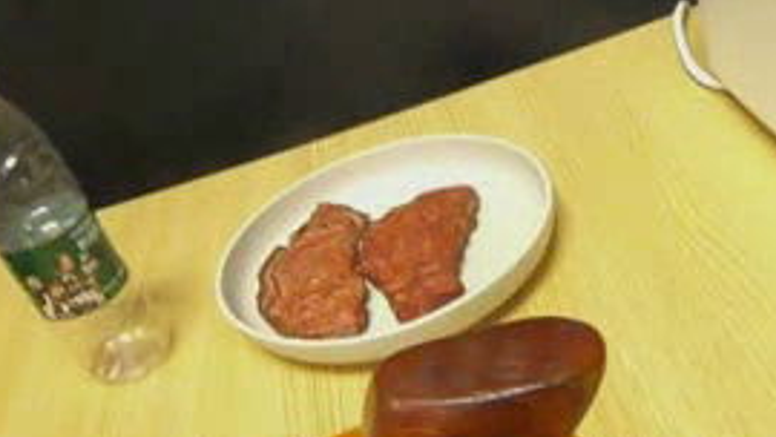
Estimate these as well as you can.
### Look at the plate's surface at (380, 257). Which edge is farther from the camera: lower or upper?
Upper

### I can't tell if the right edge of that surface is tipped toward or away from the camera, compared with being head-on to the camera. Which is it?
Toward

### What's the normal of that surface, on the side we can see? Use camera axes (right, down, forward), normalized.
x=-0.38, y=-0.75, z=-0.54

